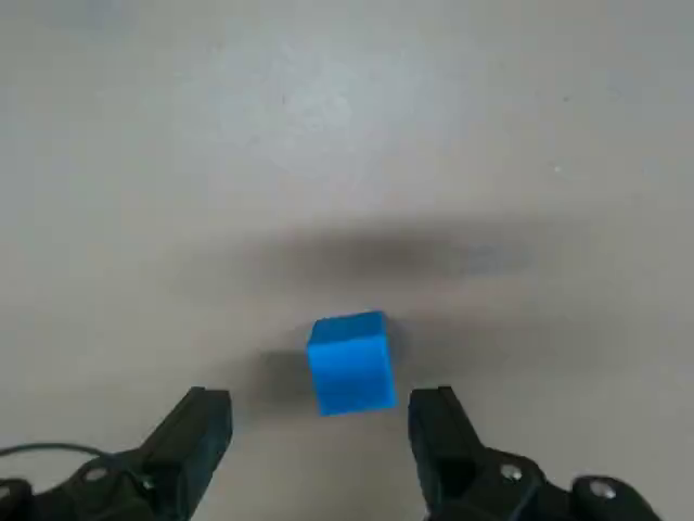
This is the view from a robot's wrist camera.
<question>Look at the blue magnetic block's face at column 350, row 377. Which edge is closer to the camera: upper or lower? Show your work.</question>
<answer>Normal (right, down, forward): x=-0.08, y=0.13, z=-0.99
Result: the upper edge</answer>
